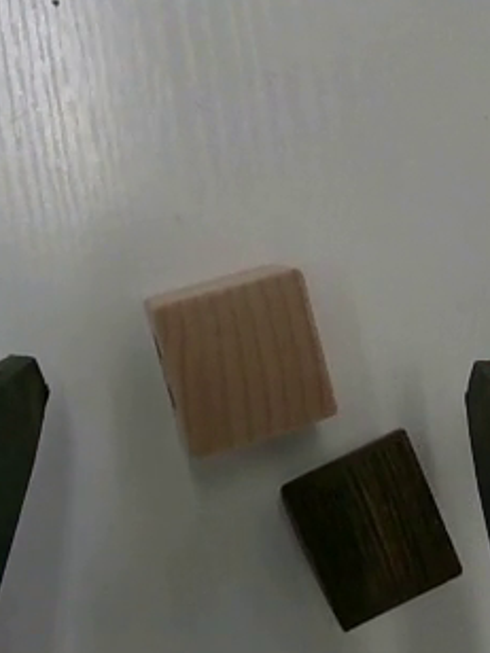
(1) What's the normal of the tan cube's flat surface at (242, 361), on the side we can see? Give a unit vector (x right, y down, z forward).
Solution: (0.09, 0.15, -0.98)
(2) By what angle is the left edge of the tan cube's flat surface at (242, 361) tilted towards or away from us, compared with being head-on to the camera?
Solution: 5 degrees towards us.
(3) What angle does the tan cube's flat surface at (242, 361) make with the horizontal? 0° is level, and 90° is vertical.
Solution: 6 degrees.
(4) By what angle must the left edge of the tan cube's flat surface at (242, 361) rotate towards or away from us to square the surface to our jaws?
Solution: Turn it 8 degrees away from us.
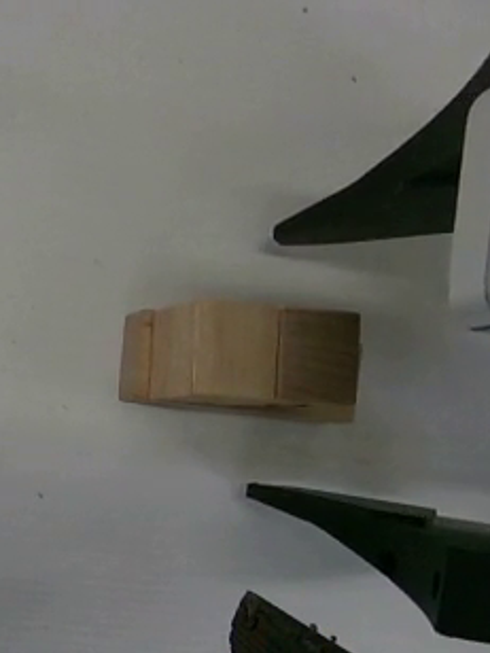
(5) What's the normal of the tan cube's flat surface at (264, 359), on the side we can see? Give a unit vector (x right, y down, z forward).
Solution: (0.54, -0.12, -0.83)
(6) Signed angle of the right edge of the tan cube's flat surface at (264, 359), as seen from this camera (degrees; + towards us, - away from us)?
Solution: -34
